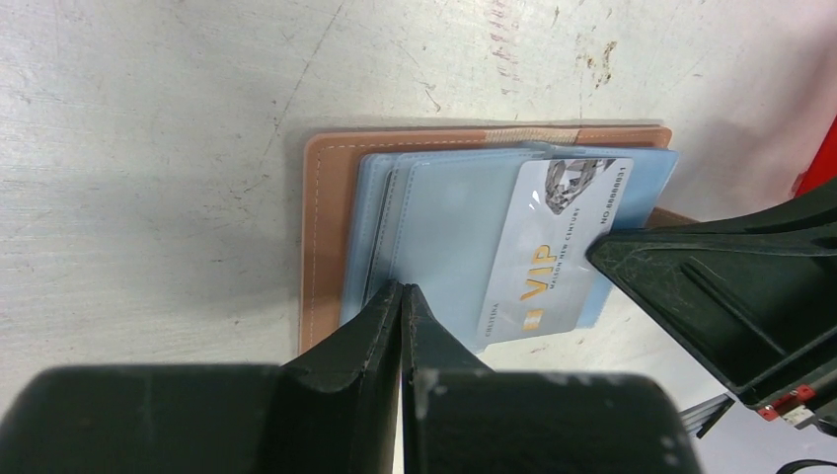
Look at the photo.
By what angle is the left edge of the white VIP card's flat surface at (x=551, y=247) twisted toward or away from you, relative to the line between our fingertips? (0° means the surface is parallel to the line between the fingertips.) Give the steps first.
Normal (right, down, forward): [0.37, 0.53, -0.76]
Line between the fingertips: [1.00, 0.01, -0.01]
Result: 22° toward
